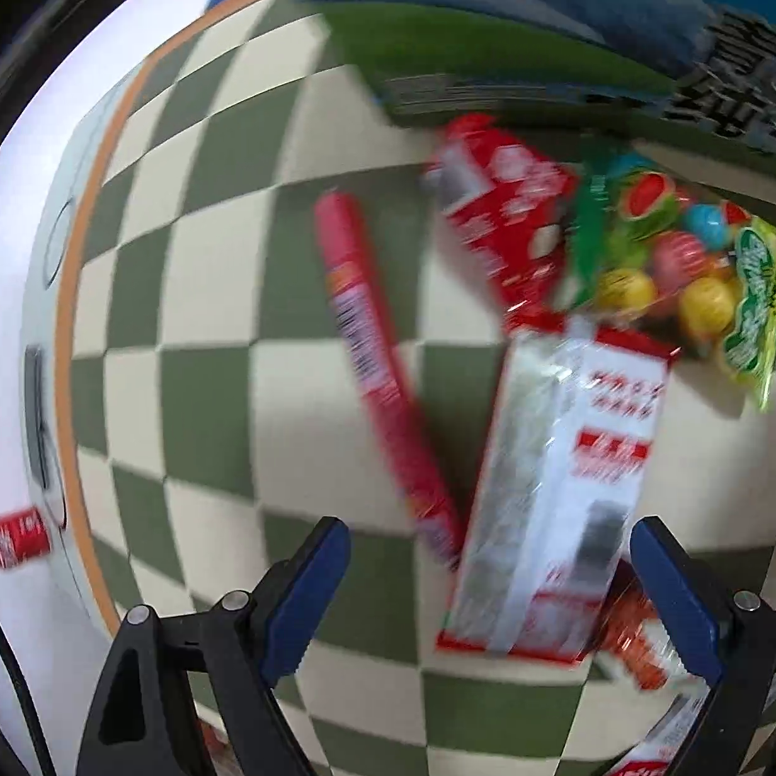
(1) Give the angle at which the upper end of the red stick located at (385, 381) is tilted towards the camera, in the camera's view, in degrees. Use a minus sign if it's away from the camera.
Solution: -7
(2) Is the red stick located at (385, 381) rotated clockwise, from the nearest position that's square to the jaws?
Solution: No.
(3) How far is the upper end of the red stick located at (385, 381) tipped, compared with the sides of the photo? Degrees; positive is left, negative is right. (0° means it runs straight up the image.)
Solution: 18
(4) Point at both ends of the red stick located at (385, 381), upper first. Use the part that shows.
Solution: (331, 191) and (455, 568)
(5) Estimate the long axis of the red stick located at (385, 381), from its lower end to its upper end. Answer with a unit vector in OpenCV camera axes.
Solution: [-0.32, -0.94, 0.07]
